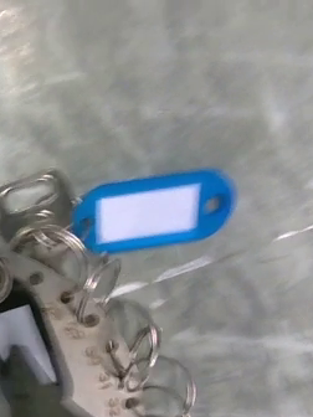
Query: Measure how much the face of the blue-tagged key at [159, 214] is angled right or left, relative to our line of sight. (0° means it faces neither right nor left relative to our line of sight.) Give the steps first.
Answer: Normal (right, down, forward): x=0.38, y=0.15, z=-0.91
Result: 23° right.
